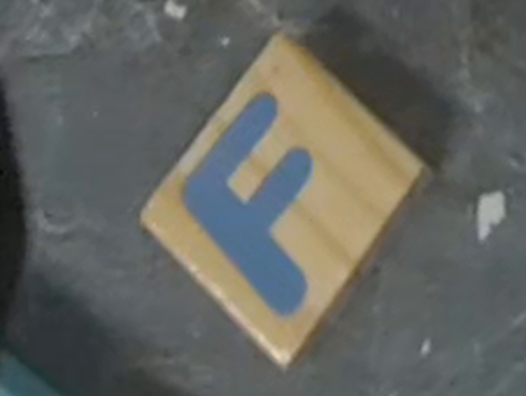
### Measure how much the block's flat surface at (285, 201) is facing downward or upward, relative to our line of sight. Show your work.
Normal (right, down, forward): x=-0.21, y=-0.09, z=-0.97
Result: 5° upward.

